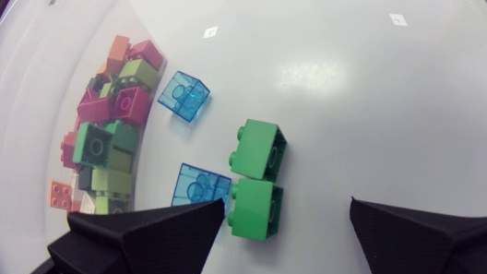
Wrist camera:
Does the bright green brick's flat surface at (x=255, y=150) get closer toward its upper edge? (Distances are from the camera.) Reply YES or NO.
NO
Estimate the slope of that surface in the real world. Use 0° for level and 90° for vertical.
1°.
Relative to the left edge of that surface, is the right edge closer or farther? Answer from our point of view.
Closer.
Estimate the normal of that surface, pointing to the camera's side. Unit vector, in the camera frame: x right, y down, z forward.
(-0.33, -0.31, -0.89)
